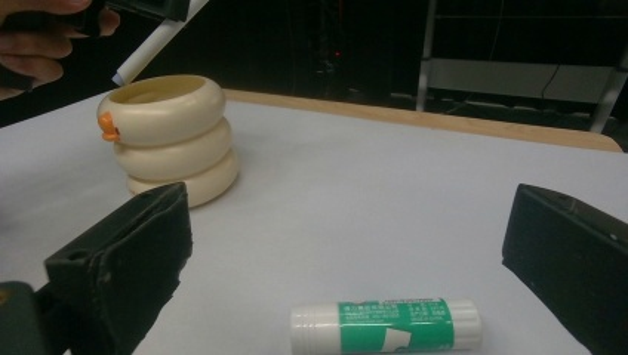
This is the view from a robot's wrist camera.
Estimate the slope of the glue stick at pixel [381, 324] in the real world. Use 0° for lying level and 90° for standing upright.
0°
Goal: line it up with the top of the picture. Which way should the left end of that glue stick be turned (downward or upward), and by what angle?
0°
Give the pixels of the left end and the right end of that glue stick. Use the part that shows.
[290, 324] and [481, 323]
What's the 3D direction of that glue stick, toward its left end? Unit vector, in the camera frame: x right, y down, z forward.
[-1.00, 0.03, 0.06]
